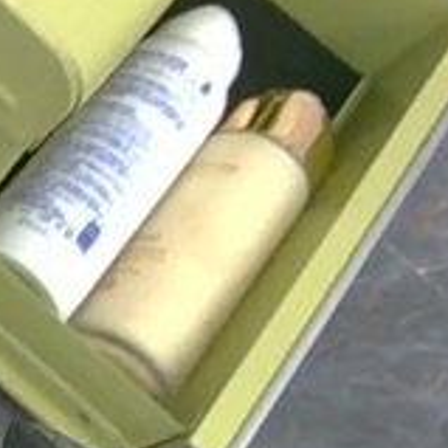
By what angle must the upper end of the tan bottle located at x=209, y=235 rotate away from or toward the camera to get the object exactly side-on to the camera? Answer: turn it toward the camera by 41 degrees
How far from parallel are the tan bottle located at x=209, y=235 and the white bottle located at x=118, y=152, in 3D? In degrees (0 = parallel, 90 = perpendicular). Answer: 1 degree
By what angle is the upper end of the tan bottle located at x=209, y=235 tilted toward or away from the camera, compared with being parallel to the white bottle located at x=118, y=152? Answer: toward by 1 degree
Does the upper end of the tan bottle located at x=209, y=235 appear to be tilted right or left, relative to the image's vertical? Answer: right
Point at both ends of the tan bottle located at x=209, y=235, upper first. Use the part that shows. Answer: x=311, y=94 and x=113, y=368
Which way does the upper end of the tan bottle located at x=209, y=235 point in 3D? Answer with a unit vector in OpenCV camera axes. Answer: x=0.41, y=-0.63, z=0.66
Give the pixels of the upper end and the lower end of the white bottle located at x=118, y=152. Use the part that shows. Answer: x=232, y=13 and x=13, y=281
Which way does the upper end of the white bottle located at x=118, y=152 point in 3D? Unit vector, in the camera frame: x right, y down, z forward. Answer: x=0.41, y=-0.62, z=0.67
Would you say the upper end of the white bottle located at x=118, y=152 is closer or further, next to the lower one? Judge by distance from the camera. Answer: further
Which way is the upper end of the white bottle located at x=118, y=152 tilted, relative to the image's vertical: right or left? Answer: right
